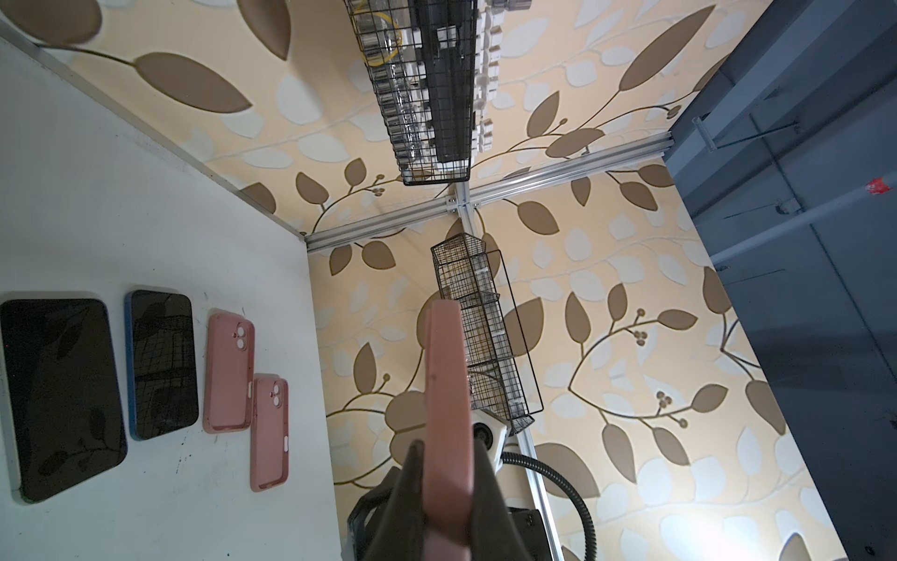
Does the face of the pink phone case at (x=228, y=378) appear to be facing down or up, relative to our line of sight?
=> up
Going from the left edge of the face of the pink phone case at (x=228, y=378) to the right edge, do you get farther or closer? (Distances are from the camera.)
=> farther
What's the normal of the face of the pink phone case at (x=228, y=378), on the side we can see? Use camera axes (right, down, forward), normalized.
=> x=0.97, y=-0.24, z=-0.05
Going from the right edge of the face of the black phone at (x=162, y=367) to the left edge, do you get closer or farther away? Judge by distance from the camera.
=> closer
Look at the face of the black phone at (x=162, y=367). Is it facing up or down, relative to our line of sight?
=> up
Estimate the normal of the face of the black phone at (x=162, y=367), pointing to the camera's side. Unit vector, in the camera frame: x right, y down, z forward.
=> x=0.97, y=-0.23, z=-0.05
